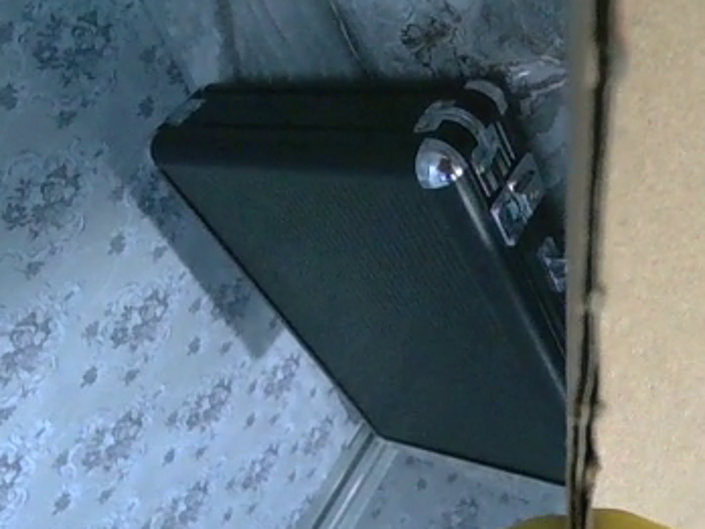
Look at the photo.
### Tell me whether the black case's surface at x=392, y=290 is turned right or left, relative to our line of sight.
left

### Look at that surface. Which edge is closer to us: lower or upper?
upper

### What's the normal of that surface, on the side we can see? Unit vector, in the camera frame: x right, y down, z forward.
[-0.51, 0.73, -0.45]

